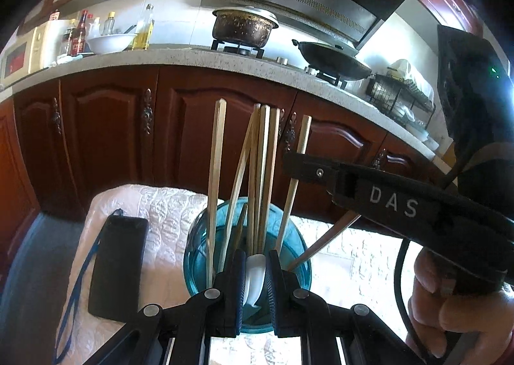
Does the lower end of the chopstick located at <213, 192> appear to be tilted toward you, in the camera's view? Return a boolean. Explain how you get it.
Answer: Ends: lower <210, 287>; upper <222, 98>
Axis, upper to lower (right, down, forward): (-0.15, 0.93, 0.35)
Result: False
